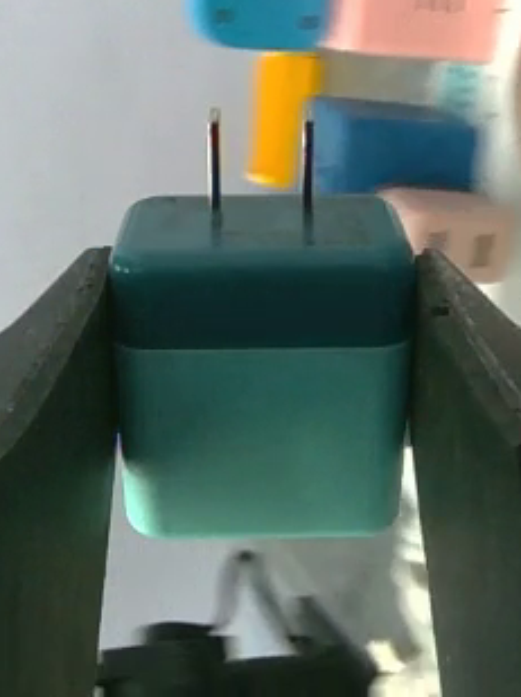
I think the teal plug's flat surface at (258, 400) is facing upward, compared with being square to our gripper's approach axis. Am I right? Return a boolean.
True

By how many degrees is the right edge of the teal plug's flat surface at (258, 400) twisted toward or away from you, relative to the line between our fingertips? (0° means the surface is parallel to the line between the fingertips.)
1 degree away from me.

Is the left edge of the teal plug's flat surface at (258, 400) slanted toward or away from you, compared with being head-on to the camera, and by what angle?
1 degree away from me.

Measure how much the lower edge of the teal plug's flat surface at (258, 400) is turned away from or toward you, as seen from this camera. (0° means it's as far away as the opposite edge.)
33 degrees away from me.

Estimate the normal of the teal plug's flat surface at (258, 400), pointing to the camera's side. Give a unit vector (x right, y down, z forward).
x=-0.01, y=0.51, z=-0.86

